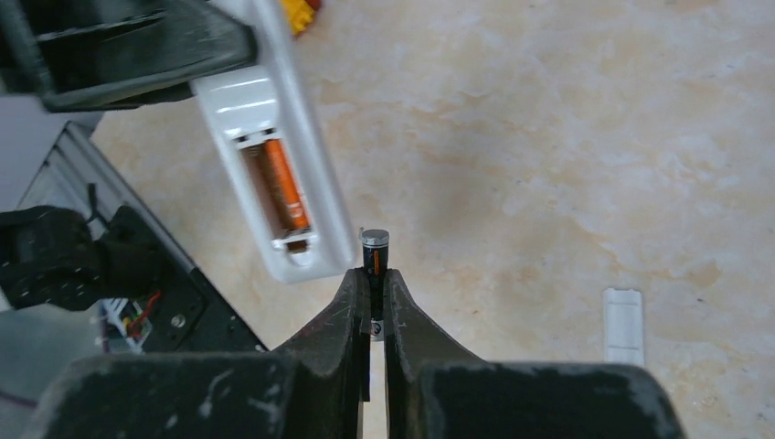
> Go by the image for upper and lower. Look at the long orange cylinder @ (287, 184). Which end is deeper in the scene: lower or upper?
The lower end.
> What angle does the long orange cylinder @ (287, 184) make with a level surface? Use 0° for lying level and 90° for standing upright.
33°.
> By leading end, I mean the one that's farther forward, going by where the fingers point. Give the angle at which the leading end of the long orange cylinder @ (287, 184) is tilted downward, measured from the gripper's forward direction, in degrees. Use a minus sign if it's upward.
-60
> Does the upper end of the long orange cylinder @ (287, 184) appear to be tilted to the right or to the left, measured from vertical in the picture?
To the left.
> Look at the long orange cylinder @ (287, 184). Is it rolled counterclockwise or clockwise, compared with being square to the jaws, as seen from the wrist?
Counterclockwise.
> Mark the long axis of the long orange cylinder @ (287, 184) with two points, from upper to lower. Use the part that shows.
(271, 139) and (302, 228)
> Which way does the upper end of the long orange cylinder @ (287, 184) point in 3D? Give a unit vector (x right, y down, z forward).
(-0.25, -0.91, -0.33)
